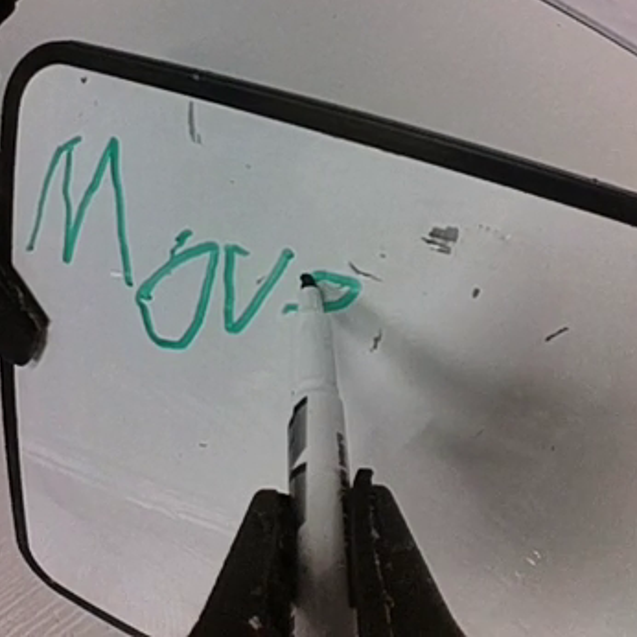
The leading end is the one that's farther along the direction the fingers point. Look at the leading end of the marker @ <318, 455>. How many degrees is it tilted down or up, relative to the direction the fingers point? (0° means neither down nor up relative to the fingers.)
Up by 1 degree

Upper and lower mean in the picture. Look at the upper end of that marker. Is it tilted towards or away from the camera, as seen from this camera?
Away from the camera

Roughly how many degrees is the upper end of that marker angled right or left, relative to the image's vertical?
Left by 2 degrees

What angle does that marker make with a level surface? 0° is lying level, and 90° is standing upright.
21 degrees

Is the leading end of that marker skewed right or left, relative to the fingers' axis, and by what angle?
Left by 1 degree

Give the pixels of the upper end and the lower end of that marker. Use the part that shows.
<312, 274> and <323, 636>

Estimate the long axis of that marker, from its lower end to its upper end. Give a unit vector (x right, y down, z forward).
x=-0.02, y=-0.62, z=0.79

